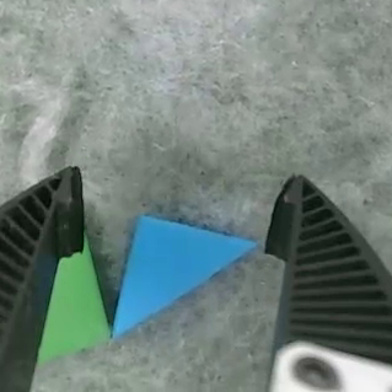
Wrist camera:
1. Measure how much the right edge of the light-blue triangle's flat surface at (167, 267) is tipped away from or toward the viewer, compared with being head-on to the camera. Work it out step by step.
Normal (right, down, forward): (0.18, 0.00, -0.98)
Result: Away by 8 degrees
